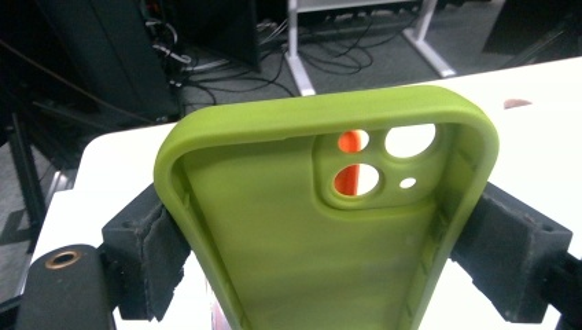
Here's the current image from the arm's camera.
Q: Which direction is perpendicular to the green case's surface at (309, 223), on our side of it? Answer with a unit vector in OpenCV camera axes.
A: x=0.05, y=0.54, z=-0.84
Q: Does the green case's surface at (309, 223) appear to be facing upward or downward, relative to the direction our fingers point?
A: Downward
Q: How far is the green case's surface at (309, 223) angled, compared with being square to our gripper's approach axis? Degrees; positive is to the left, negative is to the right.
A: -3
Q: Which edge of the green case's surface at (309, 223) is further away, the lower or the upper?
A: The lower edge
